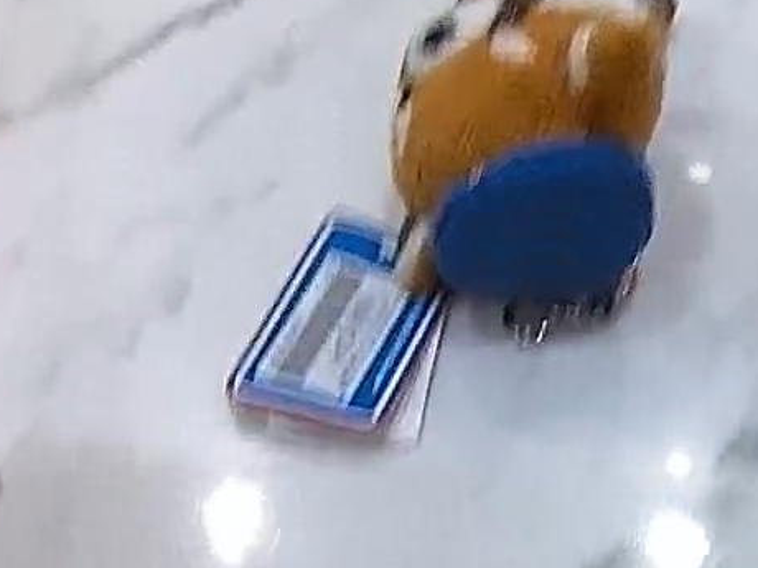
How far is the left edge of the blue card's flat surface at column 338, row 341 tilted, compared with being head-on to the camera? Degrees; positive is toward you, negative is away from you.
-4
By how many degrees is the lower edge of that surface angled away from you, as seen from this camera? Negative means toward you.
-45
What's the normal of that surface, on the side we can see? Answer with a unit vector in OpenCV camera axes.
x=-0.01, y=-0.74, z=-0.67
